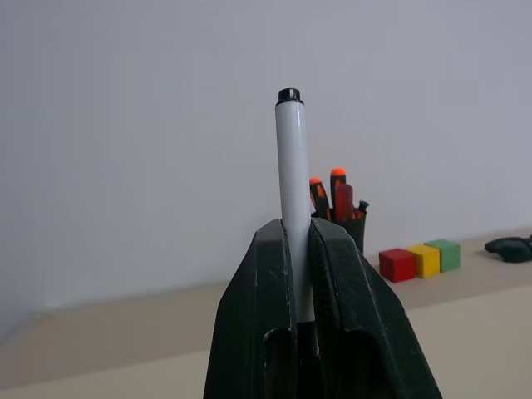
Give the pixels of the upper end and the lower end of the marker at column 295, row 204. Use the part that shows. column 287, row 88 and column 303, row 322
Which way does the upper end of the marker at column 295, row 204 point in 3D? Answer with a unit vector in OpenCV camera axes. (-0.05, -0.98, 0.18)
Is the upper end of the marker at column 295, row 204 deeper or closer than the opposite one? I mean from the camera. Deeper.
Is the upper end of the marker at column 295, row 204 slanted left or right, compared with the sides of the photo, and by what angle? 4 deg left.
